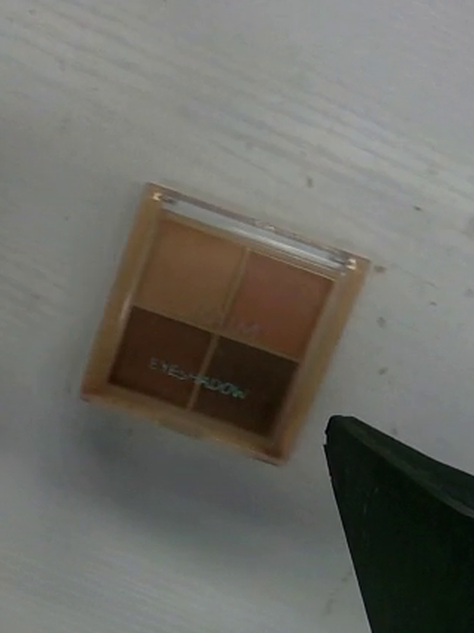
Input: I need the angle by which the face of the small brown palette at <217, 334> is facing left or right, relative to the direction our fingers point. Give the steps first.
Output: Normal (right, down, forward): x=0.08, y=0.15, z=-0.99
Fingers: x=-0.10, y=-0.71, z=0.69
Result: Left by 4 degrees.
